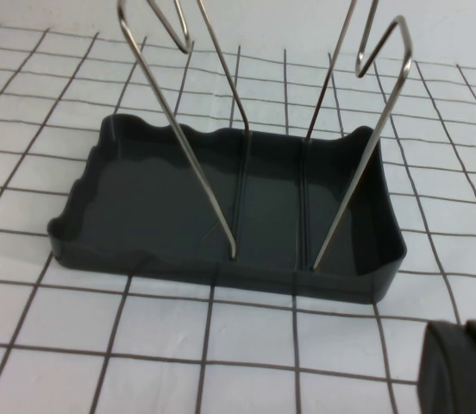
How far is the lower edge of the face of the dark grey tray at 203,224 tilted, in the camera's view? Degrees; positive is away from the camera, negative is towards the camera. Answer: -47
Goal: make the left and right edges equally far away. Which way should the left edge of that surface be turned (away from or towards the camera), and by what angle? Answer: Turn it away from the camera by 3 degrees.
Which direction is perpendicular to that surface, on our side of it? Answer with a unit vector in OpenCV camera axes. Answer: [0.08, -0.75, -0.66]
